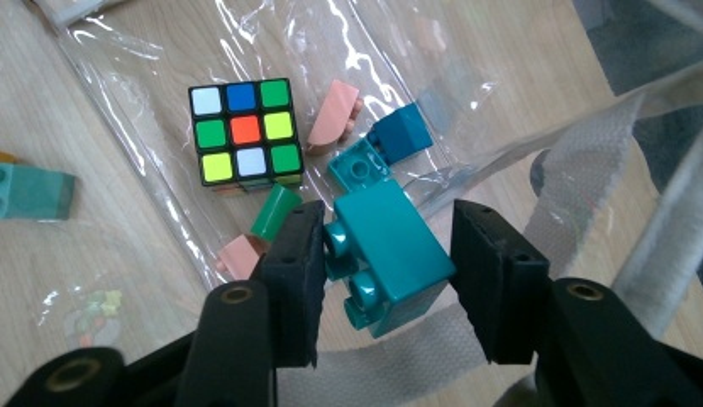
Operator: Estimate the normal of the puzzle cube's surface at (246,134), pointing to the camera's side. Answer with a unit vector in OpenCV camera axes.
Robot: x=0.14, y=-0.07, z=-0.99
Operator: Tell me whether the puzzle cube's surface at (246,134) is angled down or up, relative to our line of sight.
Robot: up
